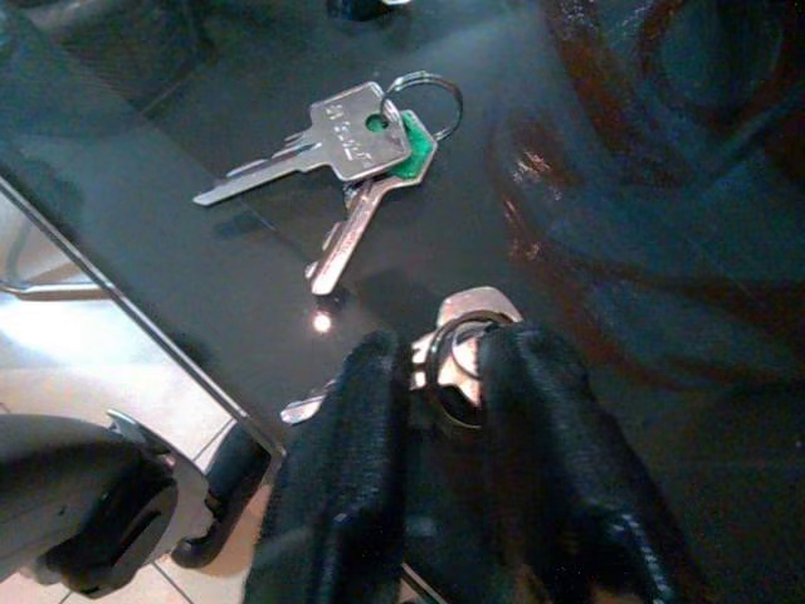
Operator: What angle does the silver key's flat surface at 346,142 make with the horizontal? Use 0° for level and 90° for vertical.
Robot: 4 degrees
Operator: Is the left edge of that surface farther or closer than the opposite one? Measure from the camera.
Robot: farther
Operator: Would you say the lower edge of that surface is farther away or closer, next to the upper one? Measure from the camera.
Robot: closer
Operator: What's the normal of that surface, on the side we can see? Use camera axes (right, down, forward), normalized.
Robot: x=-0.08, y=-0.29, z=-0.95
